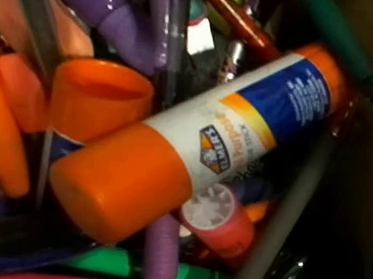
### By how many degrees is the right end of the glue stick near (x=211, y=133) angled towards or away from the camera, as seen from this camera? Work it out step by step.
Ends: right (x=336, y=62); left (x=68, y=214)
Axis, left to right (right, down, forward): (0.77, -0.48, 0.41)
Result: 28° away

